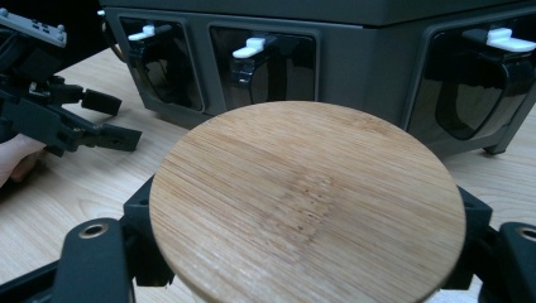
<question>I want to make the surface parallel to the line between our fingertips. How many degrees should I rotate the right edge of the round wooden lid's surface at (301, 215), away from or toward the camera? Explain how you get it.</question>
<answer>Normal (right, down, forward): x=-0.02, y=-0.77, z=-0.64
Line between the fingertips: x=1.00, y=0.01, z=0.01
Result: turn it 2° away from the camera</answer>
